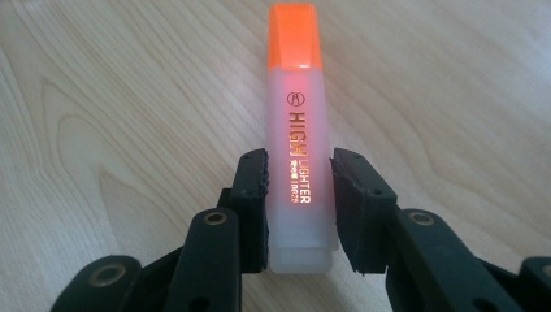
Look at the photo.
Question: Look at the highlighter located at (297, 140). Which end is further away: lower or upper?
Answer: Upper.

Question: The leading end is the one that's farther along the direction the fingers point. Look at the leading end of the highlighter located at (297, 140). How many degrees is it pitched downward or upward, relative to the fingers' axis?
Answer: Up by 52°.

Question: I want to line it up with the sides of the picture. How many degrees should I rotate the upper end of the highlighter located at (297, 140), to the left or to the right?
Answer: Turn it right by 1°.

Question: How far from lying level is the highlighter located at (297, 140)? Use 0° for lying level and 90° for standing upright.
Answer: 2°.

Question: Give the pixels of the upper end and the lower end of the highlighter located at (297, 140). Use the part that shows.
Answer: (294, 3) and (299, 272)

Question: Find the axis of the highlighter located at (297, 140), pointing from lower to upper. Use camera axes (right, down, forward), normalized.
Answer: x=0.01, y=-0.94, z=0.34

